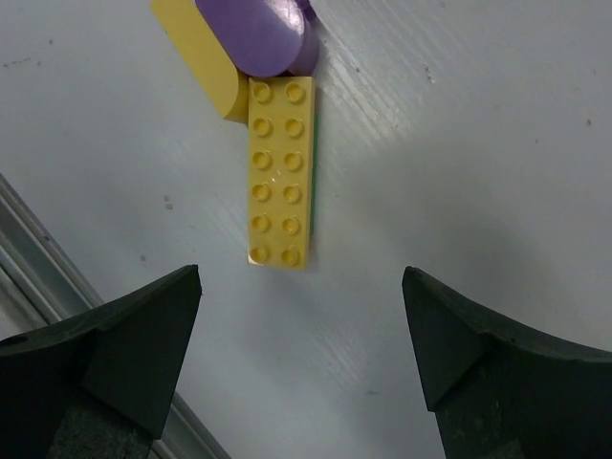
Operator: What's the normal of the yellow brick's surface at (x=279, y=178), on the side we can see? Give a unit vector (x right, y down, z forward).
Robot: x=-0.20, y=0.19, z=-0.96
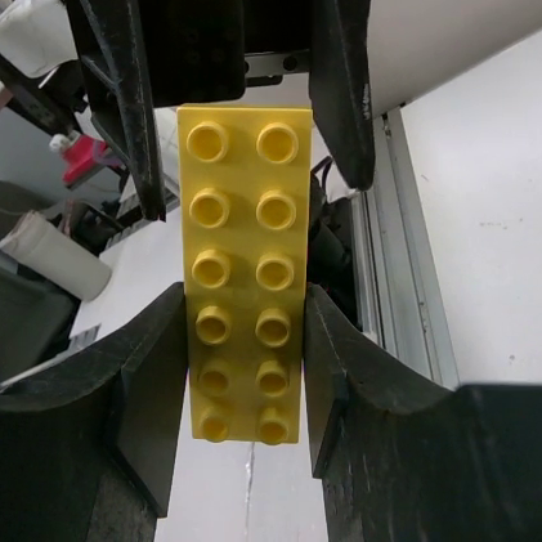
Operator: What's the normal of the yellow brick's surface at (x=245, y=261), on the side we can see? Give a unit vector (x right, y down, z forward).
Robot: x=0.00, y=0.35, z=-0.94
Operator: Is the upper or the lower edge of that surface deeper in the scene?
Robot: Lower
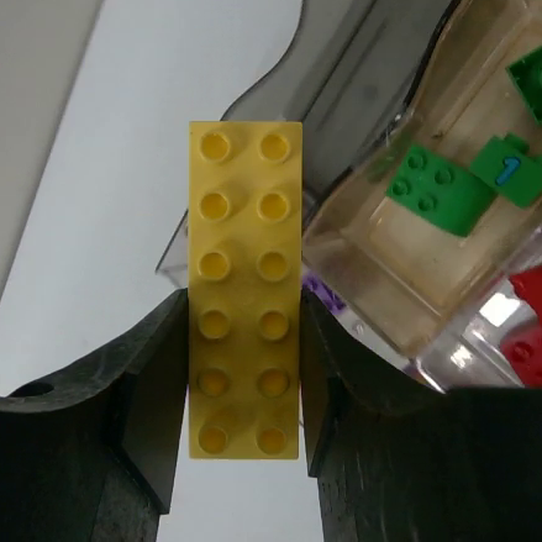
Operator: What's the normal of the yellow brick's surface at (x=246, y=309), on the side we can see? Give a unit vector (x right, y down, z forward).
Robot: x=0.04, y=0.11, z=-0.99
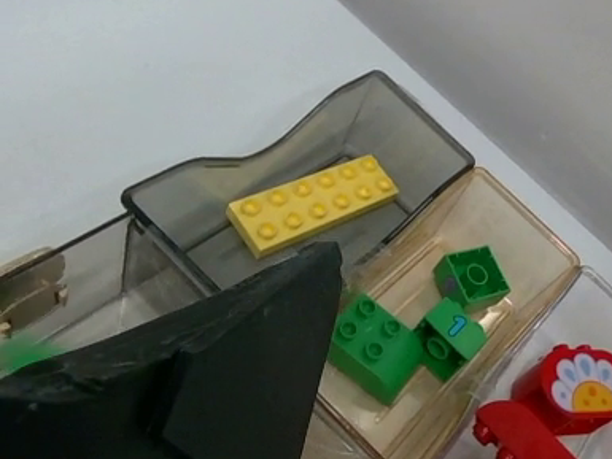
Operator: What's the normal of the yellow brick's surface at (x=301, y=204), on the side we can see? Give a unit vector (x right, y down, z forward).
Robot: x=0.27, y=-0.49, z=-0.83
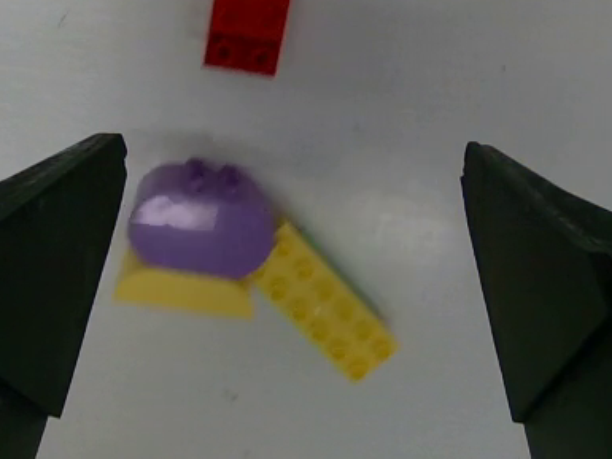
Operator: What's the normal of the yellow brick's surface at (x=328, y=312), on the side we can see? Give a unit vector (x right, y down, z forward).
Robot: x=0.21, y=0.41, z=-0.89
